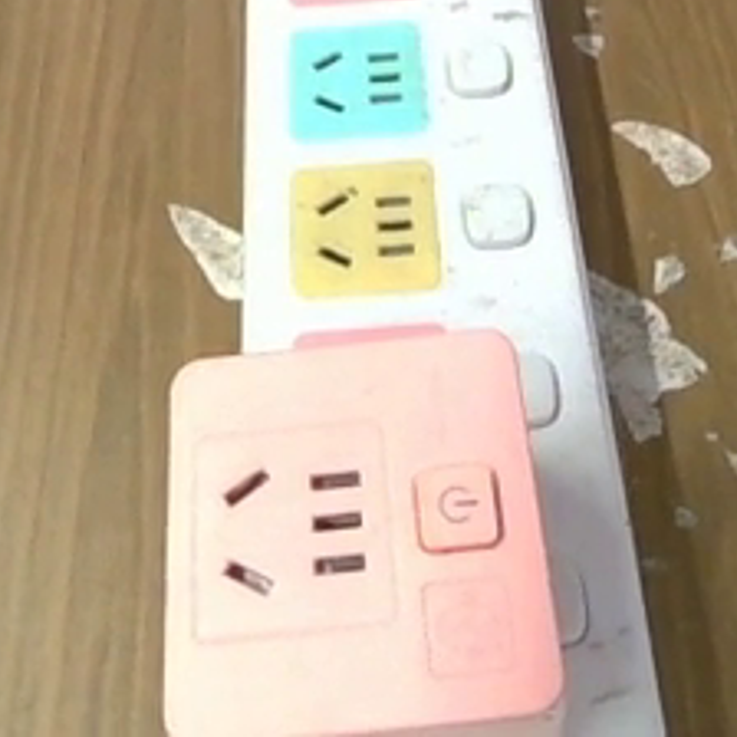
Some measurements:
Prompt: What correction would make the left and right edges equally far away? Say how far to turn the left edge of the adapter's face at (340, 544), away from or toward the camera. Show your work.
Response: Normal (right, down, forward): [-0.09, -0.38, -0.92]
Result: turn it toward the camera by 7 degrees

